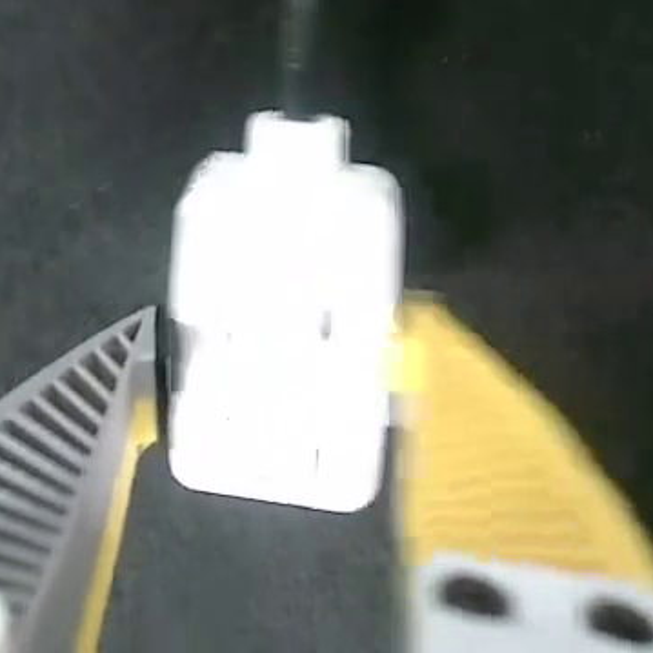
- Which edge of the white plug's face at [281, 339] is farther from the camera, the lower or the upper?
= the lower edge
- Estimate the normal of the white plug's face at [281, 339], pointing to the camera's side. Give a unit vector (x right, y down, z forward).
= [0.03, 0.30, -0.95]
